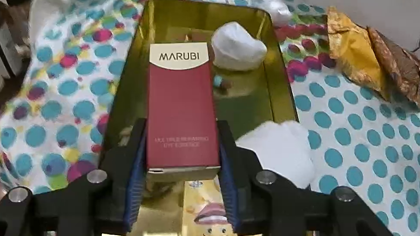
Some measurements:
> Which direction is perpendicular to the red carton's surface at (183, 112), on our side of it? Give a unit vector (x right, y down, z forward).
[0.12, -0.33, -0.94]
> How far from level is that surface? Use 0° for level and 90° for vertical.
13 deg.
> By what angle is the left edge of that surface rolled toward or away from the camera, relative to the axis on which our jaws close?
1 deg toward the camera.
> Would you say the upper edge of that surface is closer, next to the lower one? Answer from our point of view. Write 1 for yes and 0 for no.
0
